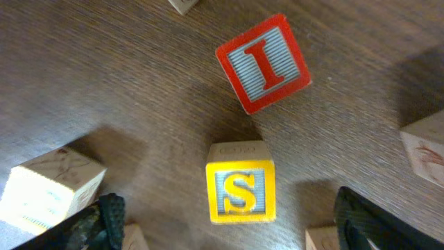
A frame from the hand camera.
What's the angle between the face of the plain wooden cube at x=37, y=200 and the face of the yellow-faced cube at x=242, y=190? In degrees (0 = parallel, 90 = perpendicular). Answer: 1°.
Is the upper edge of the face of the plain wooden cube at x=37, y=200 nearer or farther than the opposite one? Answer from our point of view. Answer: Nearer.
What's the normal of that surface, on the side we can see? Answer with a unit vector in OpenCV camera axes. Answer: [-0.04, 0.22, -0.98]
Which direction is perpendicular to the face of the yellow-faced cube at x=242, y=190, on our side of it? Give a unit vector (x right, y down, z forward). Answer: [-0.04, 0.19, -0.98]
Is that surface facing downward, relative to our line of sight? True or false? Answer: True.
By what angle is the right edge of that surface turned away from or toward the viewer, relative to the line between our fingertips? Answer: 2° toward.
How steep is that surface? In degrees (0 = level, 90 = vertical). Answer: 0°.
